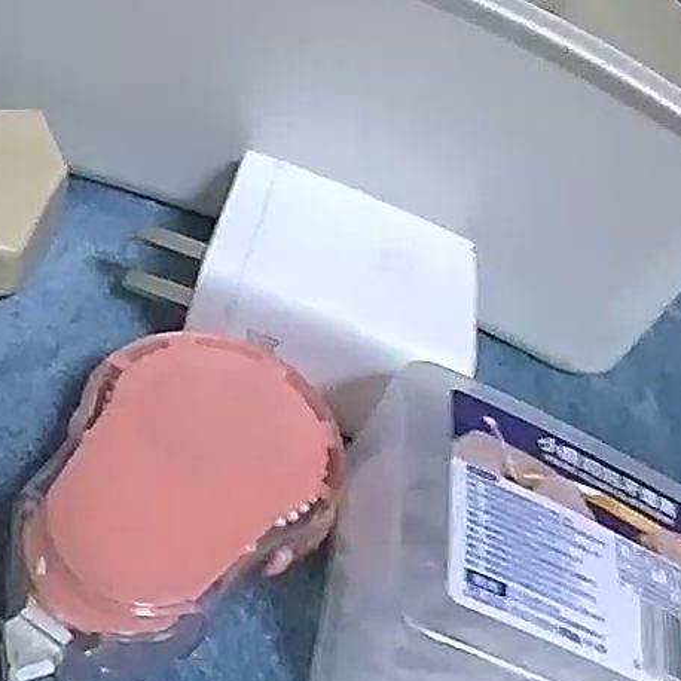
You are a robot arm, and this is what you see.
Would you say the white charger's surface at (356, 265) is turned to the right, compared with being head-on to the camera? yes
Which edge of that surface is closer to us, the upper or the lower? the lower edge
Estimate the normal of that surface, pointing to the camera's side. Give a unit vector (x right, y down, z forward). [0.36, -0.70, -0.62]
